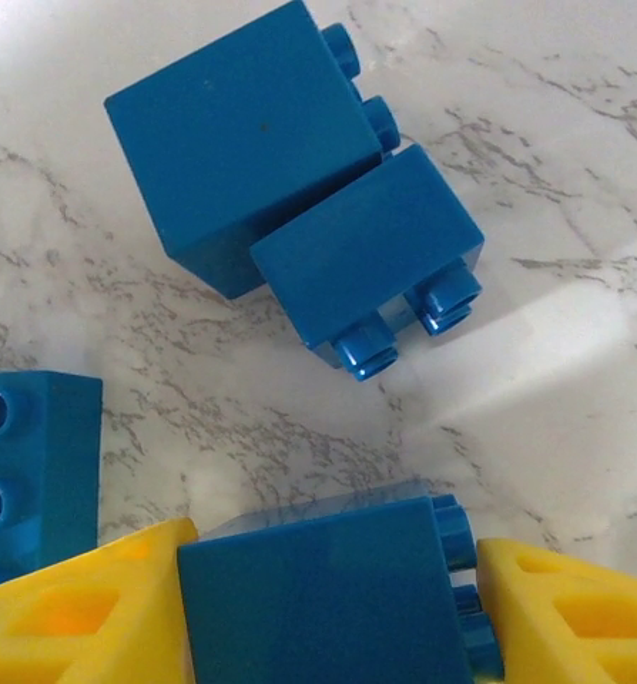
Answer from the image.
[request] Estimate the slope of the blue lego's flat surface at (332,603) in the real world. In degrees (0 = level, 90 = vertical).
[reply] 3 deg
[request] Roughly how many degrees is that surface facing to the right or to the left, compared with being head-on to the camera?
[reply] Left by 6 deg
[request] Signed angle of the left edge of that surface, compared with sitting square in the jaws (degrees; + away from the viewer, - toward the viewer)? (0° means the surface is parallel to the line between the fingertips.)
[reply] 5
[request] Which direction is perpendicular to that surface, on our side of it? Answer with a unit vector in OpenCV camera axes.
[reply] x=-0.13, y=-0.18, z=-0.97
